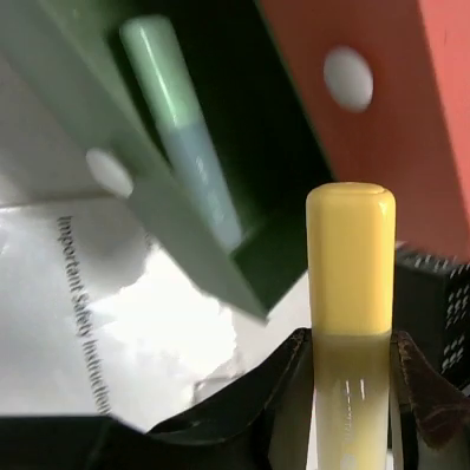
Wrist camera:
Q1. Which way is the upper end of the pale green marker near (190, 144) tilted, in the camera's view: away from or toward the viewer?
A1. toward the viewer

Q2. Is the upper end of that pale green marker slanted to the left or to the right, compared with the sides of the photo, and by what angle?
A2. 22° to the left

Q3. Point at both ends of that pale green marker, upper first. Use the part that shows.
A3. (139, 17) and (233, 251)

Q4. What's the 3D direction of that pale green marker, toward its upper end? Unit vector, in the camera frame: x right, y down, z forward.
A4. [-0.32, -0.87, -0.38]

